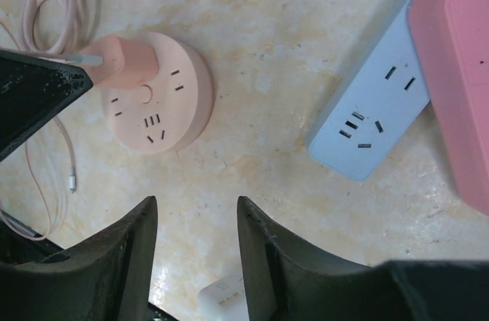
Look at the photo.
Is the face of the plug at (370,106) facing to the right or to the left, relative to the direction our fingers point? To the left.
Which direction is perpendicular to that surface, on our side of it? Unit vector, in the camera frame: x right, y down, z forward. (-0.08, 0.27, -0.96)
